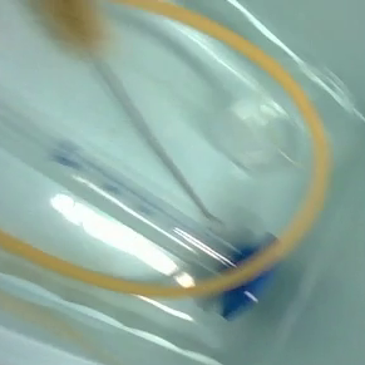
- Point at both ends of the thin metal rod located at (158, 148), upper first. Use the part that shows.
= (95, 60) and (213, 224)
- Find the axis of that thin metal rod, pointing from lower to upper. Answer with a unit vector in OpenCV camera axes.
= [-0.55, -0.83, -0.10]
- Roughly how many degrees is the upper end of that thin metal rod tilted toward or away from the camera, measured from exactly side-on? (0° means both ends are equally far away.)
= 2° toward the camera
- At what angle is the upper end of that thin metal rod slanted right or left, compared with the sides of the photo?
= 36° left
